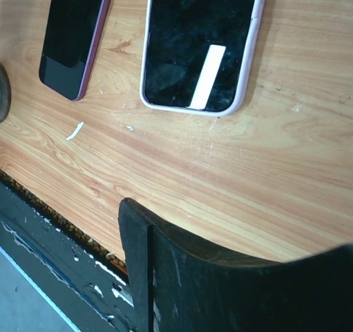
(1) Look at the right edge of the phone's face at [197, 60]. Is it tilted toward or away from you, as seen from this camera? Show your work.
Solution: Normal (right, down, forward): (-0.44, 0.20, -0.88)
Result: toward
